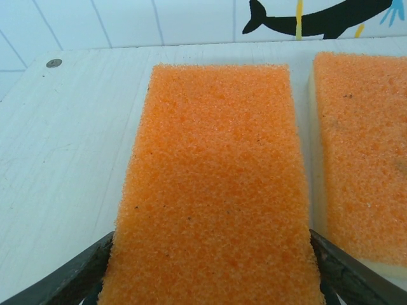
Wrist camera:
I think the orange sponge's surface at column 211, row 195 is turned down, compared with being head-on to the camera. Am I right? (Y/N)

N

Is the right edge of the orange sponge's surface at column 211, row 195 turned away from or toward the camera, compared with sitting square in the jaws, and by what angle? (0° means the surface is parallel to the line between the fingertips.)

1° toward.

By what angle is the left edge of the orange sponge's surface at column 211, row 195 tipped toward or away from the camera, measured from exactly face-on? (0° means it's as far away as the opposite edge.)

1° away.

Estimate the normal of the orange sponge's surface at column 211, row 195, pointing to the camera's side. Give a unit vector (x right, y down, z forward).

x=-0.04, y=-0.56, z=-0.83

